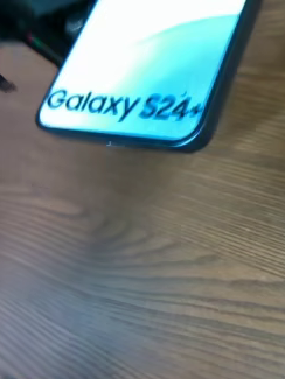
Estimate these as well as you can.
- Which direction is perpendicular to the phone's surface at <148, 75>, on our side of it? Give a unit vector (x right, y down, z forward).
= [-0.63, -0.33, -0.70]
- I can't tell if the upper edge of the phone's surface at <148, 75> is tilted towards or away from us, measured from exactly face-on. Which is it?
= Away from us
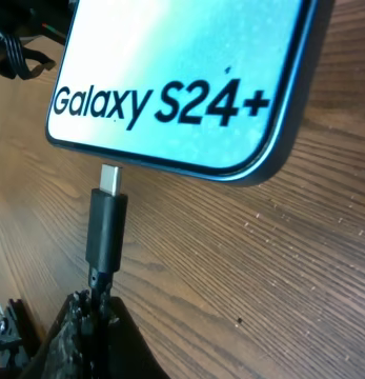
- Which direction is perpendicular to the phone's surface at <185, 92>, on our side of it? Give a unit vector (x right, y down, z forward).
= [-0.56, -0.13, -0.82]
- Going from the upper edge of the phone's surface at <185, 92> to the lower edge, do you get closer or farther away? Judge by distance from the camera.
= Closer
